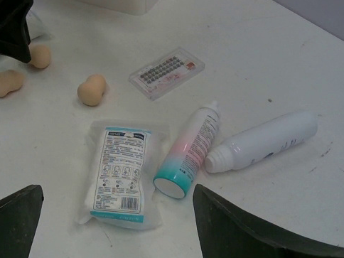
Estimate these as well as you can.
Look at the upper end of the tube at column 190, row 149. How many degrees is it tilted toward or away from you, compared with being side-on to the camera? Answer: 35° away.
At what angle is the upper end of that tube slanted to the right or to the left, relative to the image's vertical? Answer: 27° right.
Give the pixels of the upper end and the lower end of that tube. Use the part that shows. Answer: column 215, row 101 and column 166, row 194
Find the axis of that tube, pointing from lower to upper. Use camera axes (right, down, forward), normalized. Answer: [0.41, -0.71, 0.58]
